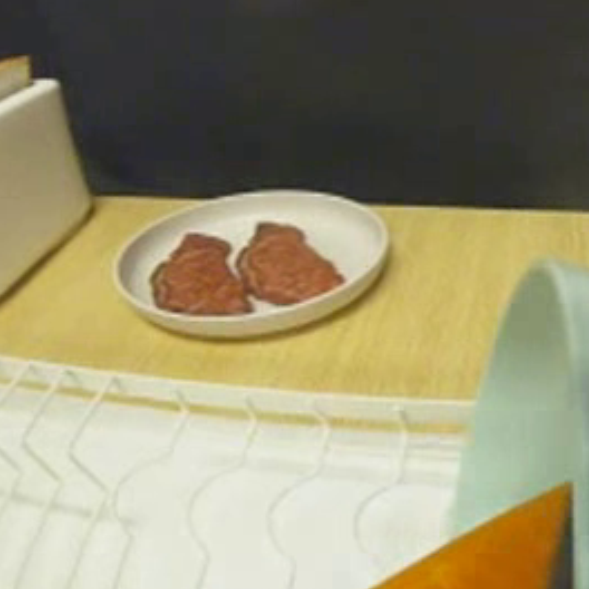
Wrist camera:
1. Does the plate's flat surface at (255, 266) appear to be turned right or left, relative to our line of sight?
left
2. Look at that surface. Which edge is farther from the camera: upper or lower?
upper
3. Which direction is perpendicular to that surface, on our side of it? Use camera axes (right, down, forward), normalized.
[-0.12, -0.82, -0.56]
